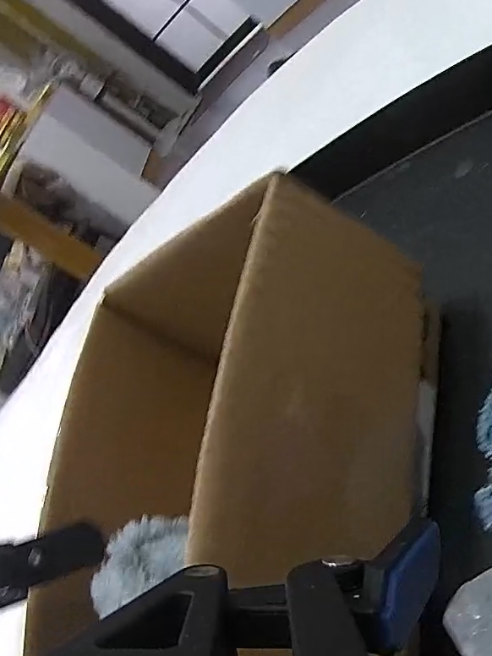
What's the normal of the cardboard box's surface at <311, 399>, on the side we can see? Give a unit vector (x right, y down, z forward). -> [0.51, -0.31, -0.80]
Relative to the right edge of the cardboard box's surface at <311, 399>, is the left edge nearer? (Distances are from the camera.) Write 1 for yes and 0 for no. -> 1
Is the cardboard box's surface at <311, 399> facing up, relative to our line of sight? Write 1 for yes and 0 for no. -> 1
